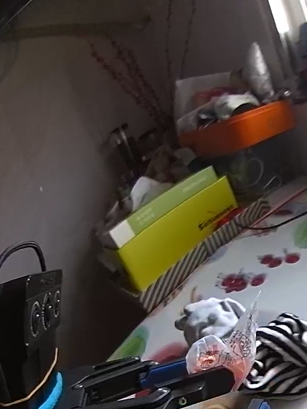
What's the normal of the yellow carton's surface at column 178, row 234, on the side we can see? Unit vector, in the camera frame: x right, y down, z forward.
x=0.35, y=-0.04, z=-0.94
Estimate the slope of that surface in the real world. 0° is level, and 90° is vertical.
89 deg.
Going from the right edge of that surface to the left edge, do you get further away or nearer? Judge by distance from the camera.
Nearer.
